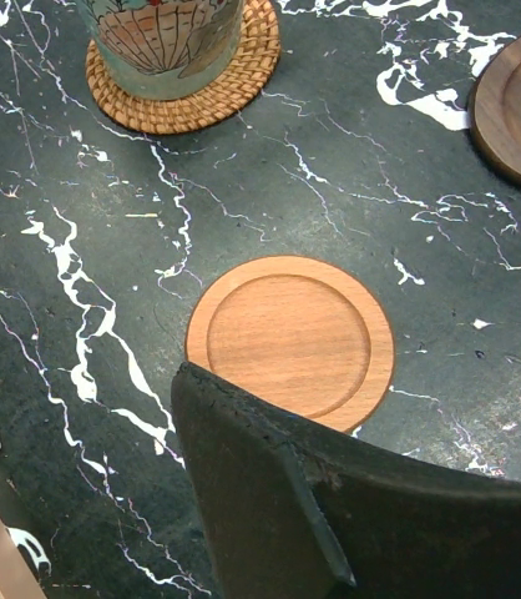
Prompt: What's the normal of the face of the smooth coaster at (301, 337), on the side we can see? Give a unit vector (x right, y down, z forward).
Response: [0.06, -0.22, -0.97]

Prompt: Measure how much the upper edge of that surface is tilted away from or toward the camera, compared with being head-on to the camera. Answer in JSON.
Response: {"direction": "away", "degrees": 9}

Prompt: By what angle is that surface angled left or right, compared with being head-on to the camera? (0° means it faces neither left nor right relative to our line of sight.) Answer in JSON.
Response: {"direction": "right", "degrees": 7}

